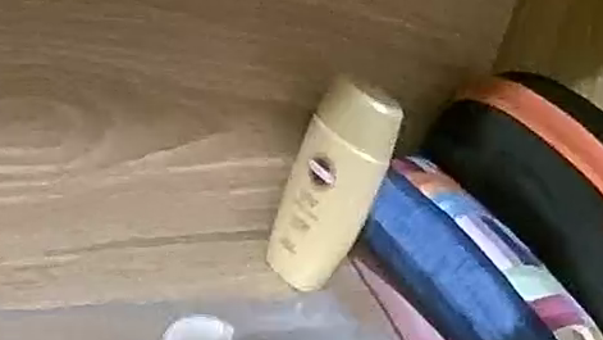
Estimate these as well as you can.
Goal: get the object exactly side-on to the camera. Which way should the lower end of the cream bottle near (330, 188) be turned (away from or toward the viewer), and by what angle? turn it toward the viewer by 22 degrees
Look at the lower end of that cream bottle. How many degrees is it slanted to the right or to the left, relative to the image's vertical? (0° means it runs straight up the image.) to the left by 21 degrees
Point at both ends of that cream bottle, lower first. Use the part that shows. (289, 288) and (368, 87)
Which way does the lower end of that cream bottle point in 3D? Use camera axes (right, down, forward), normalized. x=-0.34, y=0.87, z=0.35
